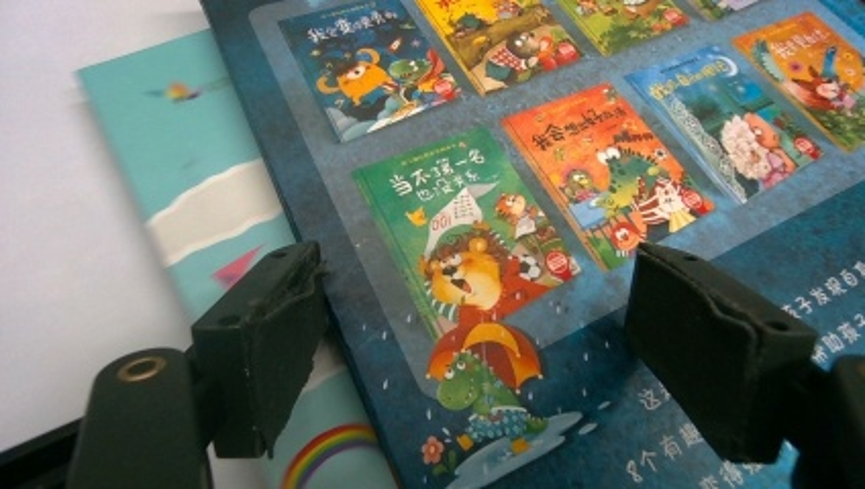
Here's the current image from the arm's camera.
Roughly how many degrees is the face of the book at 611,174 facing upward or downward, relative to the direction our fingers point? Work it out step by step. Normal (right, down, forward): x=0.10, y=-0.43, z=-0.90
Fingers: x=0.00, y=-0.30, z=0.95
Result: upward by 43°
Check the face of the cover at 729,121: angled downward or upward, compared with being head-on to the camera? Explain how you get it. Normal (right, down, forward): x=0.09, y=-0.39, z=-0.91
Result: upward
